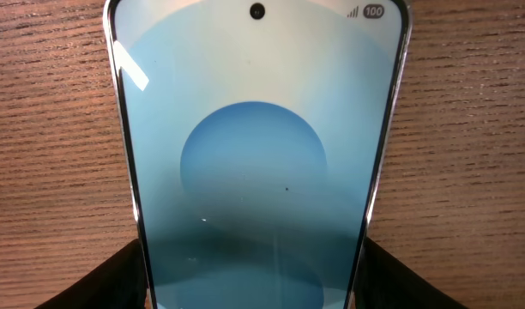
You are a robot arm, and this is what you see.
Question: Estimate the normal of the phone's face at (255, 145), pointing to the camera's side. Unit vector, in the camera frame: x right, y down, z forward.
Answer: (0.03, 0.35, -0.93)

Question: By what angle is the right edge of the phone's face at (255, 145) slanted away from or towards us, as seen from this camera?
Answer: 0 degrees.

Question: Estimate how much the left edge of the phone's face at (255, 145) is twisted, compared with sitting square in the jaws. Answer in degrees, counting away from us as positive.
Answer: 0

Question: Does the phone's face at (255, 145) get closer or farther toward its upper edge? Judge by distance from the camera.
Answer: Closer.

